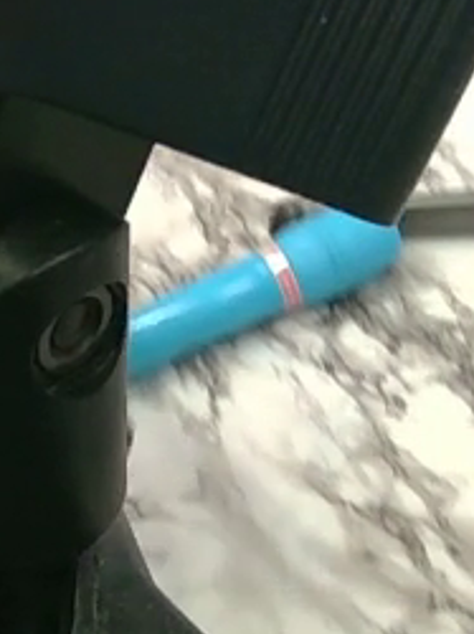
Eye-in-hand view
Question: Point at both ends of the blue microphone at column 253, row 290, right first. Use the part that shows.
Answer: column 395, row 223 and column 118, row 353

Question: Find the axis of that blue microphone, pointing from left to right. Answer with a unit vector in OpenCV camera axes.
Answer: (0.90, -0.42, 0.14)

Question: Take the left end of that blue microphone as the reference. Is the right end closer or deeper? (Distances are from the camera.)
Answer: Deeper

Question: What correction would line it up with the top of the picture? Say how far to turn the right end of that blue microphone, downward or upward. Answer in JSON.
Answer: {"turn": "down", "degrees": 25}

